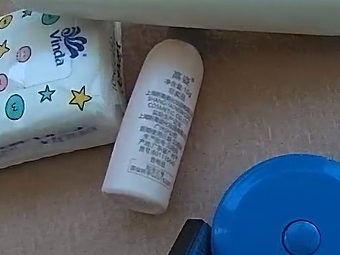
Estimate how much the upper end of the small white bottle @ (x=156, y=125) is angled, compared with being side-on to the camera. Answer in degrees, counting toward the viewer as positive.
-23
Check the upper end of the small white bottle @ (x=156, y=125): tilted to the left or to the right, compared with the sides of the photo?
right
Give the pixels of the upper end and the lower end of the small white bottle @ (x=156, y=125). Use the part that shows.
(x=182, y=40) and (x=134, y=210)
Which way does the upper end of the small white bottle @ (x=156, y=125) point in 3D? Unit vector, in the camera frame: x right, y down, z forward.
[0.24, -0.89, 0.38]
